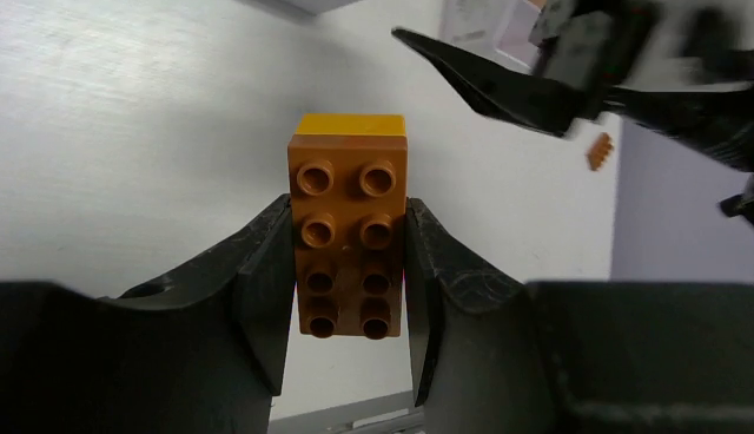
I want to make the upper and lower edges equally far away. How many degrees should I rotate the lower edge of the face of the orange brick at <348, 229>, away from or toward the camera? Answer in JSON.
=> {"turn": "toward", "degrees": 31}
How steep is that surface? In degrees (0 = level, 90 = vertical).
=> 44 degrees
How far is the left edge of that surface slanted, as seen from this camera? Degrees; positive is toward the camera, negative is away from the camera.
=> -4
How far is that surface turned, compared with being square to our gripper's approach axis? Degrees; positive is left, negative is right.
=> 1
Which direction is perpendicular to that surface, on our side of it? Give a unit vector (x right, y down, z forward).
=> (0.00, 0.50, -0.87)
